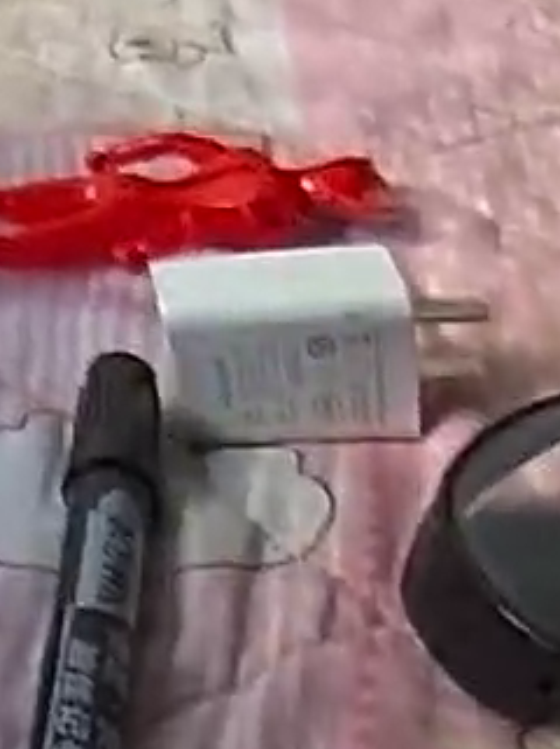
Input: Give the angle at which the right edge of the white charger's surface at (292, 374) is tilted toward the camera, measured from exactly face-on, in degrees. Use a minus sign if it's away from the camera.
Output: -7
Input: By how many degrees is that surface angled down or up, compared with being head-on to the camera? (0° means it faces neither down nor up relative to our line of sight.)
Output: 33° down
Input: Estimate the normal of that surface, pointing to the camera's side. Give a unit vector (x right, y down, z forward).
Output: [0.10, 0.55, -0.83]
